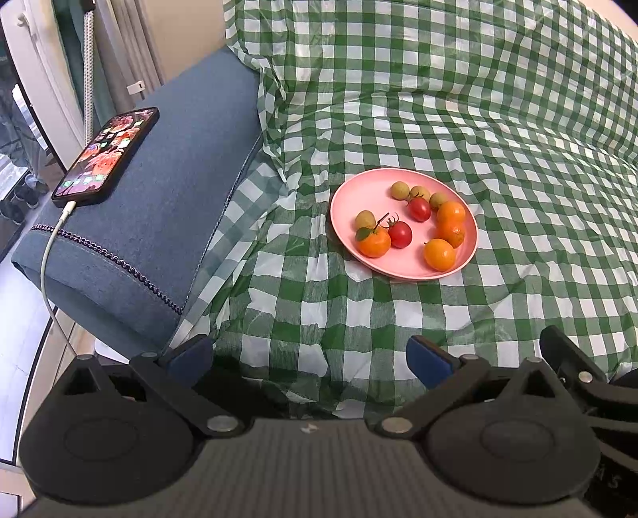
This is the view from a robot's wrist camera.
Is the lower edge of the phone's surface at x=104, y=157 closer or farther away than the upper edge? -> Closer
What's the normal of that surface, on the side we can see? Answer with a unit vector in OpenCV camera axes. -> (0.07, -0.58, -0.81)
